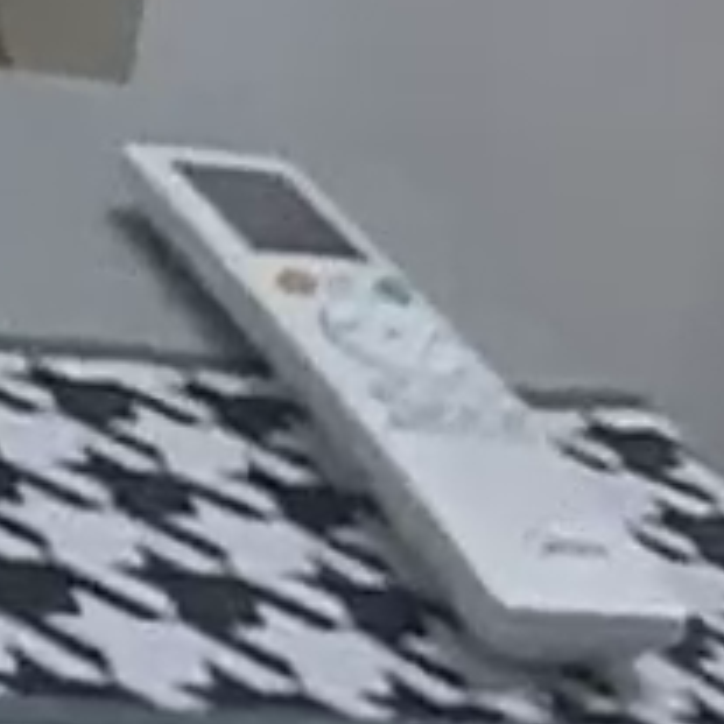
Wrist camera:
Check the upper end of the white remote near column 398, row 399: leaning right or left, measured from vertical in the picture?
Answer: left
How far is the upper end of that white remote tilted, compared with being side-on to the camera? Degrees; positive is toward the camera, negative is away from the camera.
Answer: -50
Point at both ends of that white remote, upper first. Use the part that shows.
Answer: column 150, row 122 and column 624, row 694
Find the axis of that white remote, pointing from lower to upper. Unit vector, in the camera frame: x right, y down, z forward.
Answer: (-0.44, -0.47, 0.76)
